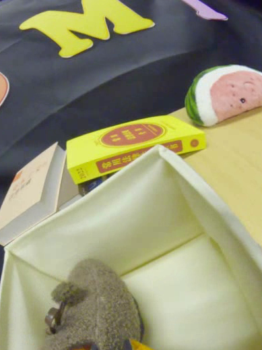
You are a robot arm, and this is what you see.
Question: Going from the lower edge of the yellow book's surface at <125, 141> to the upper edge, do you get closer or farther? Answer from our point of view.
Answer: farther

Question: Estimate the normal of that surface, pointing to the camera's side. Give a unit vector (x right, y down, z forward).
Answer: (-0.19, -0.80, -0.56)

